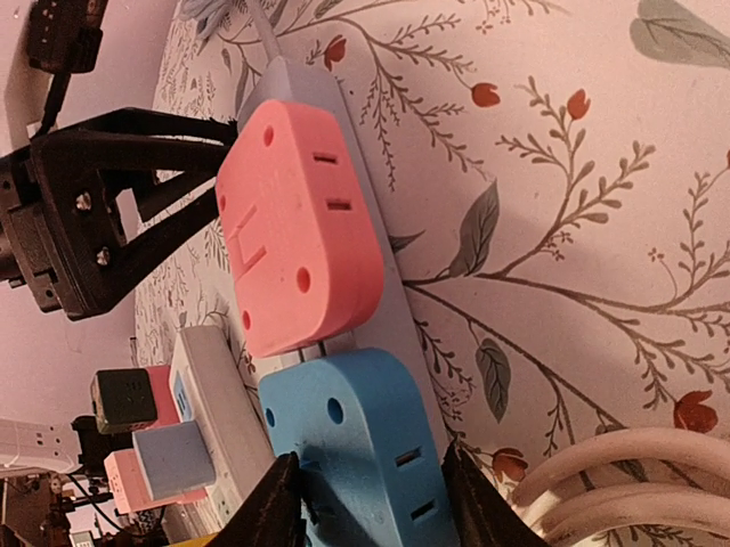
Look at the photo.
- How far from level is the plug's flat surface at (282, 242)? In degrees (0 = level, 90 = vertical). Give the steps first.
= Normal (right, down, forward): (-0.74, 0.06, -0.67)
Up: (-0.74, 0.04, -0.67)
Result: 1°
